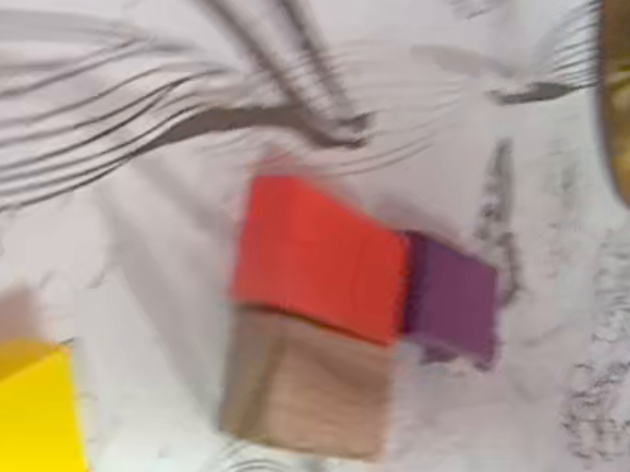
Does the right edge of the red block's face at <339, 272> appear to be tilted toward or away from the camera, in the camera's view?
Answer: away
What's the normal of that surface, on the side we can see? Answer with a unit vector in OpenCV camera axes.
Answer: (0.85, 0.05, -0.53)
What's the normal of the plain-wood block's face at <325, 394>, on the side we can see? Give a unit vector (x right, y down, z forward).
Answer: (0.85, 0.05, -0.52)
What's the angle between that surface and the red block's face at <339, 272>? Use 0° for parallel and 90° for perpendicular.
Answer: 1 deg
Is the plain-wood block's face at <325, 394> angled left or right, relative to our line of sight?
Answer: right
